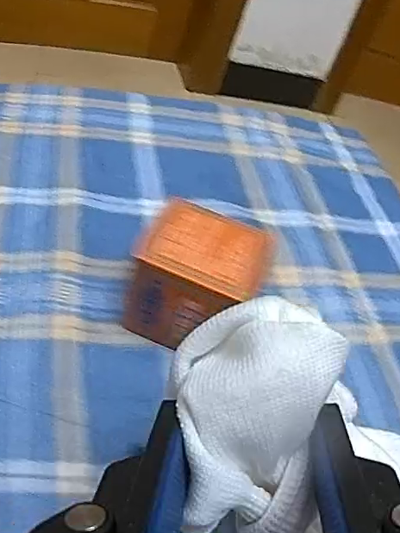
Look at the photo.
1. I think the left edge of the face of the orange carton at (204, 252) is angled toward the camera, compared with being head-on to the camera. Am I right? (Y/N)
Y
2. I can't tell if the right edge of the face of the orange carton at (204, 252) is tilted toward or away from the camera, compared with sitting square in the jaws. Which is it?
Away from the camera
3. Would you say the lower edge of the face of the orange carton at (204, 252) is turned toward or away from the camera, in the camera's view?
Toward the camera
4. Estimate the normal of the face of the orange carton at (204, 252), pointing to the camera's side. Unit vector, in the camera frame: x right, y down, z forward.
(0.22, -0.66, -0.72)
